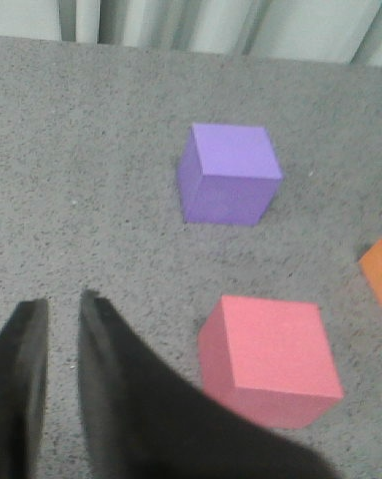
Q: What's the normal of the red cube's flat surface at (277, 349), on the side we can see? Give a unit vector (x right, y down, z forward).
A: x=0.23, y=-0.60, z=-0.76
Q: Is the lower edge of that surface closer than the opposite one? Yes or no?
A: yes
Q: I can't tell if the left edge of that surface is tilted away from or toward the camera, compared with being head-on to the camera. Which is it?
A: toward the camera
